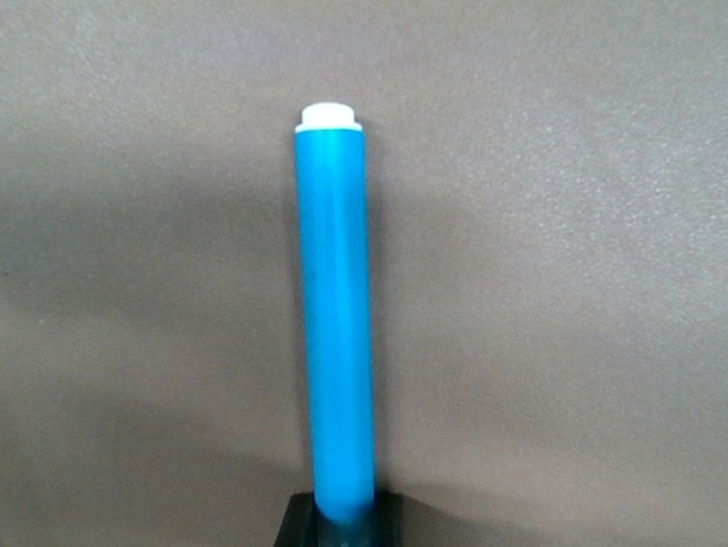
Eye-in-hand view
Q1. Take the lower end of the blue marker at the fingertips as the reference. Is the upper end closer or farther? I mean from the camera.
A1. closer

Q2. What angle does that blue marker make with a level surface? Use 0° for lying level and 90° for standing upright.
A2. 2°

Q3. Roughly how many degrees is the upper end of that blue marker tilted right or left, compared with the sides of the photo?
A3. left by 3°

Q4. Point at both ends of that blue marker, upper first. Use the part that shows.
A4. x=326, y=104 and x=349, y=523

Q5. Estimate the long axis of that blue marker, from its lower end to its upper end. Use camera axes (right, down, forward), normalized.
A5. x=-0.04, y=-0.99, z=-0.14

